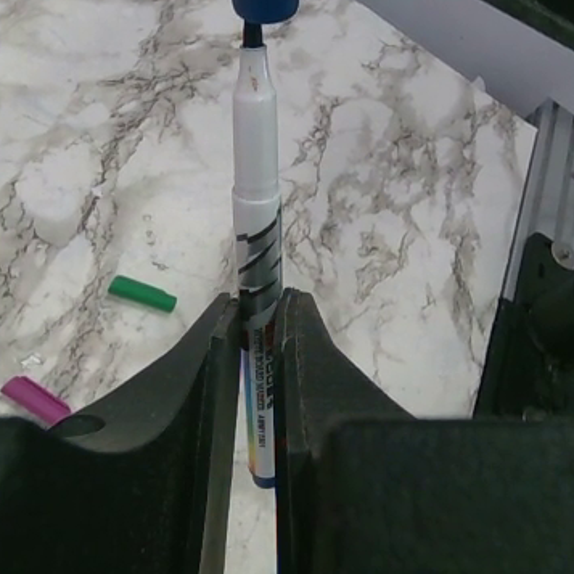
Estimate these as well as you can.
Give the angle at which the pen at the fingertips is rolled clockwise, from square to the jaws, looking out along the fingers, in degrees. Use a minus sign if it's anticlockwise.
1

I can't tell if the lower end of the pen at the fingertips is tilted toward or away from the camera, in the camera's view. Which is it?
away from the camera

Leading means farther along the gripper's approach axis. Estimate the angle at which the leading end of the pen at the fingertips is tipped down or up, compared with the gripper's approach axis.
up by 71 deg

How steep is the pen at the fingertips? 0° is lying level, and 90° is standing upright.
56 deg

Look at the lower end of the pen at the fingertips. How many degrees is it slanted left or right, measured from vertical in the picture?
0 deg

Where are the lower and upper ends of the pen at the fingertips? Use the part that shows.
(260,486) and (256,23)

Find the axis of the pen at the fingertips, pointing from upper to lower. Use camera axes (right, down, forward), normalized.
(-0.02, 0.80, 0.60)

